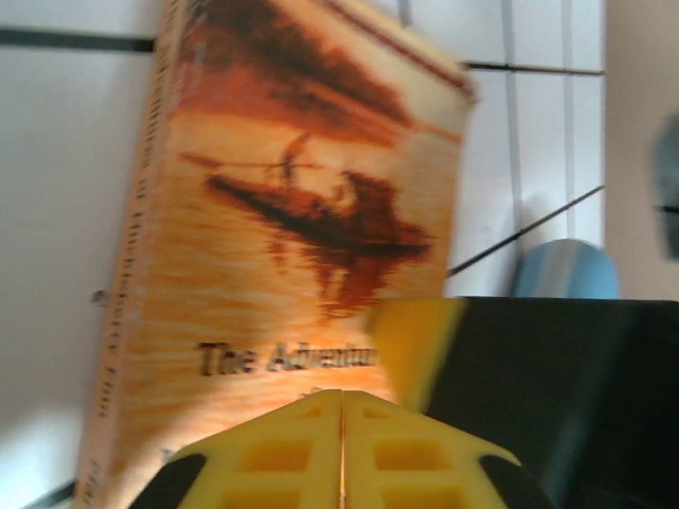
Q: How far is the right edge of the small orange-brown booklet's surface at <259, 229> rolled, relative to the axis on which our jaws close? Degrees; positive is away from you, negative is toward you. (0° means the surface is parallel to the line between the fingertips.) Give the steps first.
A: Normal (right, down, forward): x=0.64, y=0.07, z=-0.77
Line between the fingertips: x=1.00, y=0.00, z=0.00
Result: 40
